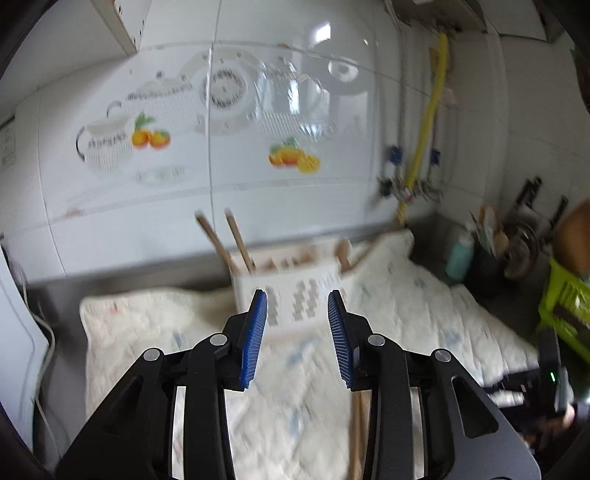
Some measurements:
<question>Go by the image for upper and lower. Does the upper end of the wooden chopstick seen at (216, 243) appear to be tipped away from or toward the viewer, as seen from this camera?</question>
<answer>toward</answer>
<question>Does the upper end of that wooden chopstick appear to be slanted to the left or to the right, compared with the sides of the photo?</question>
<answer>left</answer>
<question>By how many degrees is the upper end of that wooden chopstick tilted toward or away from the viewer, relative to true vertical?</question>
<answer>toward by 11 deg</answer>
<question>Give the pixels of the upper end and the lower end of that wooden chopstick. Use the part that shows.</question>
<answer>(197, 212) and (237, 274)</answer>
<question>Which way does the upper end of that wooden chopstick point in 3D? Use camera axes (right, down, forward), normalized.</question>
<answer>[-0.26, -0.70, -0.66]</answer>
